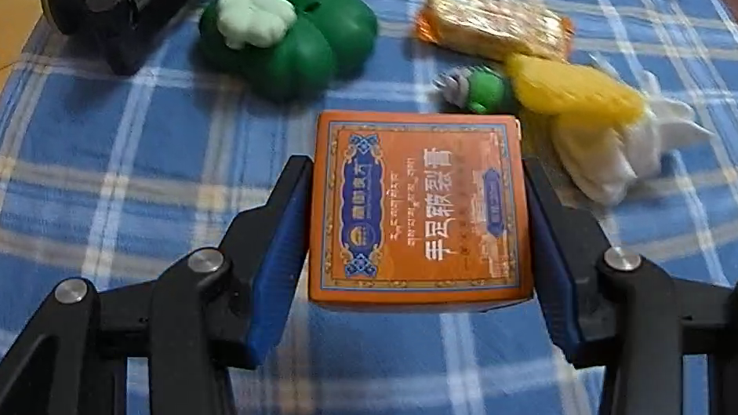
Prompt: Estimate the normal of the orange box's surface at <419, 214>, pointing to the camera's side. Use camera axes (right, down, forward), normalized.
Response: x=-0.03, y=-0.24, z=-0.97

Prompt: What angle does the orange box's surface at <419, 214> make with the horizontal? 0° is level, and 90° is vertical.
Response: 14 degrees

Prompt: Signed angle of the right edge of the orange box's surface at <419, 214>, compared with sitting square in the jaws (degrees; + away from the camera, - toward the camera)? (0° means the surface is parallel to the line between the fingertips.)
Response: 3

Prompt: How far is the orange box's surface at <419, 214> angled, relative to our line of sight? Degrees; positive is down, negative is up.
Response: -13

